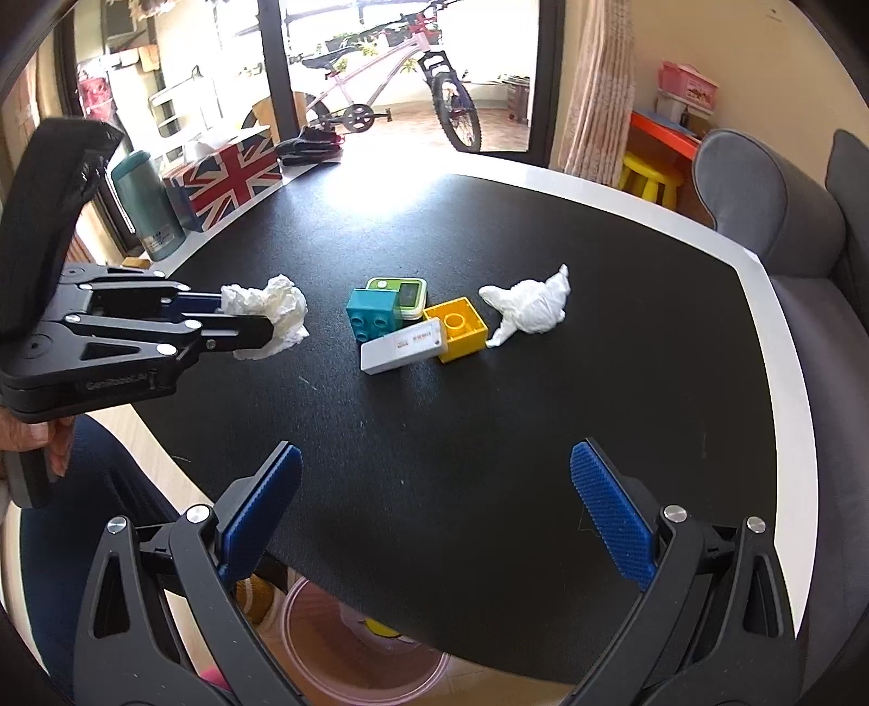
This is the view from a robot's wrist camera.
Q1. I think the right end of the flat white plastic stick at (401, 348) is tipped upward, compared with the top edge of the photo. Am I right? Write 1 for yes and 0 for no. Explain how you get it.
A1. Ends: right (445, 332); left (358, 364)
Result: 1

